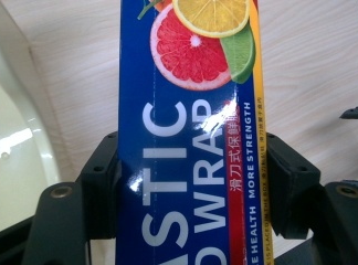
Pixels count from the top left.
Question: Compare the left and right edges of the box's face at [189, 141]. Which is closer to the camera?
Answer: left

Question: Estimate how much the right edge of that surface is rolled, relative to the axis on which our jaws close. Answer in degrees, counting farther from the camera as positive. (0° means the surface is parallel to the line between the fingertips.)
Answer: 2

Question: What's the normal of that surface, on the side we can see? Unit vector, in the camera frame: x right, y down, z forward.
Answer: (0.10, -0.13, -0.99)

